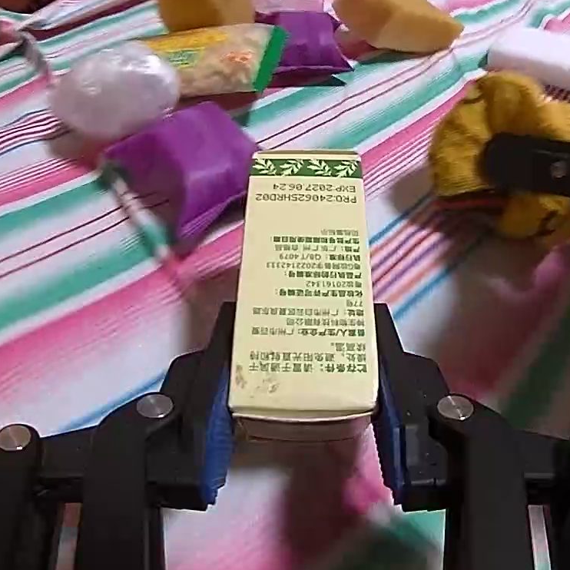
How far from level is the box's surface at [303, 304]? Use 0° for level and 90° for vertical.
6 degrees

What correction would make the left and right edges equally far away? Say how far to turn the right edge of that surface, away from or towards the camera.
turn it 3 degrees towards the camera

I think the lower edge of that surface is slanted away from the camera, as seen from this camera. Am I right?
no

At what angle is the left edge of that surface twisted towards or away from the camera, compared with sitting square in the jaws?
2 degrees towards

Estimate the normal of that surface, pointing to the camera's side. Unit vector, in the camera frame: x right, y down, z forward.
x=0.02, y=-0.49, z=-0.87

